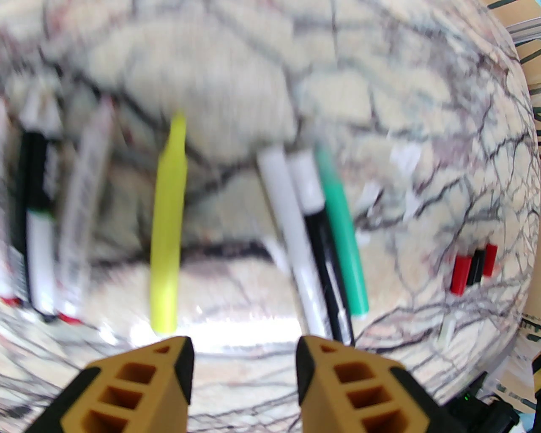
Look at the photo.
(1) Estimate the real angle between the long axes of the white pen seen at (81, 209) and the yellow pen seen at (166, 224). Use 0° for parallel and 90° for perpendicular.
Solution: 7 deg
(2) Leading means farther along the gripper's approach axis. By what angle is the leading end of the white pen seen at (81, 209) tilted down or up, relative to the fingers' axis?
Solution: 61 deg up
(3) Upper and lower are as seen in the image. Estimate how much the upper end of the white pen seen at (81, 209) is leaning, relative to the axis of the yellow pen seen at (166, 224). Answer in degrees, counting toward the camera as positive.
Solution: 0
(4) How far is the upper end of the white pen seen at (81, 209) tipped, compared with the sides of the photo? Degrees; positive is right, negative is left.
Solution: 10
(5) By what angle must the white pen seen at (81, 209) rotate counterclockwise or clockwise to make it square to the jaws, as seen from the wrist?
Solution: Turn it 13 deg counterclockwise
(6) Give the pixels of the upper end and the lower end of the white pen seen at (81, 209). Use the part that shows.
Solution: (110, 97) and (71, 323)
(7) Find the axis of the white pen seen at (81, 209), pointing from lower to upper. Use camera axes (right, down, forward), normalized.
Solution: x=0.19, y=-0.98, z=0.03
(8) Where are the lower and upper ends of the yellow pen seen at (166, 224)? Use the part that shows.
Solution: (162, 334) and (179, 114)
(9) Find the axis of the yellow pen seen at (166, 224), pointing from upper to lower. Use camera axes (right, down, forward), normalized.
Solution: x=-0.10, y=0.99, z=0.04
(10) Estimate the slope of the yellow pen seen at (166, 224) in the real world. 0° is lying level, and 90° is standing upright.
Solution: 1 deg
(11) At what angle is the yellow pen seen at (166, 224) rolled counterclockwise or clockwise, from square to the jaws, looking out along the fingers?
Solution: 6 deg clockwise
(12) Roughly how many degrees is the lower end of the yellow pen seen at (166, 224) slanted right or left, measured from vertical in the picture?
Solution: 4 deg left
